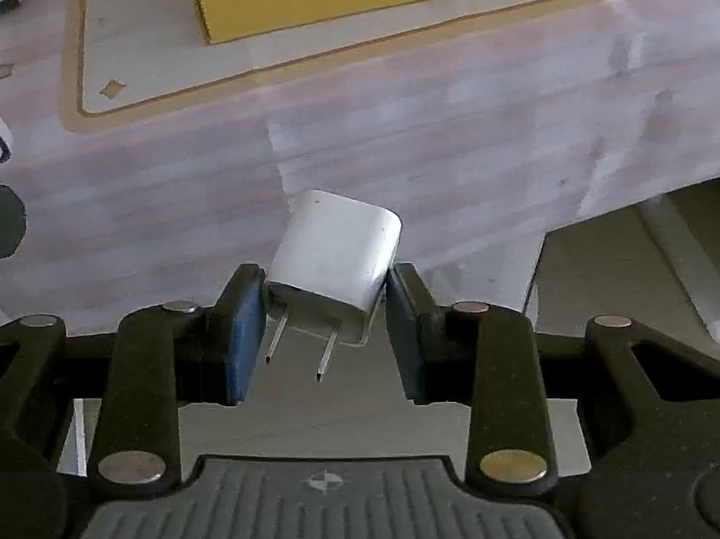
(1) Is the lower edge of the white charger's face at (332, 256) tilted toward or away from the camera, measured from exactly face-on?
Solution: toward
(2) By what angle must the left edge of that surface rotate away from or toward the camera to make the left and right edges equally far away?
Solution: 0°
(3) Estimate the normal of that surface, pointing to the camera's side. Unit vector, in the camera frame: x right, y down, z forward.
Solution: x=0.04, y=-0.43, z=-0.90
